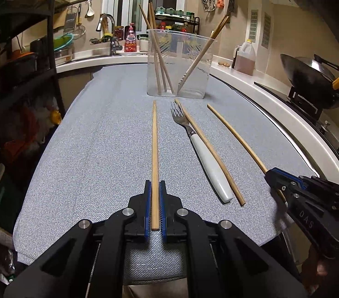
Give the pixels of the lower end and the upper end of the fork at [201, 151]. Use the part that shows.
[229, 201] and [170, 103]
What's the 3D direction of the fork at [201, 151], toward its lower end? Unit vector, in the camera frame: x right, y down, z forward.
(0.24, 0.63, -0.74)
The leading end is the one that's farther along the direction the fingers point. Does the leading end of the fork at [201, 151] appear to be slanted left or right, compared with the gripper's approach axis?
Left.
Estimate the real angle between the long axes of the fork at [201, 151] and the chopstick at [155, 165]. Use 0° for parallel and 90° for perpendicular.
9 degrees.
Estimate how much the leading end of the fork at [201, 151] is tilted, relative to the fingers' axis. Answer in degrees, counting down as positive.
-24
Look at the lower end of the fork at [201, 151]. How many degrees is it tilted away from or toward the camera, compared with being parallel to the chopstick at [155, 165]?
3 degrees away.
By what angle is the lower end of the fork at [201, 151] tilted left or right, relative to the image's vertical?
31 degrees right.
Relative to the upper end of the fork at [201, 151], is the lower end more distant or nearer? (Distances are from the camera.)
Nearer.
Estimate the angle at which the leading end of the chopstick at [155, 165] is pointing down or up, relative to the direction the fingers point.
26 degrees up.
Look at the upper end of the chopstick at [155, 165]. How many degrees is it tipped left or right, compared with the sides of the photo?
0 degrees.
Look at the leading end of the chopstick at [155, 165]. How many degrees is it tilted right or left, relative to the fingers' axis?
0 degrees.
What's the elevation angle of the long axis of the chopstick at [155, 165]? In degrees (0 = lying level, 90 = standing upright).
2 degrees.
